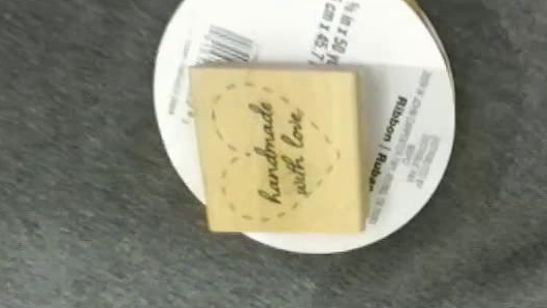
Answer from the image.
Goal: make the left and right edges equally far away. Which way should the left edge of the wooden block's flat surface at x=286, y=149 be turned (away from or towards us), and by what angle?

Turn it 11 degrees towards us

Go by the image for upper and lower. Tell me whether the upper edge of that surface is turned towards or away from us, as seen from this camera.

Towards

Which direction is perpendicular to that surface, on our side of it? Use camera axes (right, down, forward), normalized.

(-0.20, 0.25, -0.95)

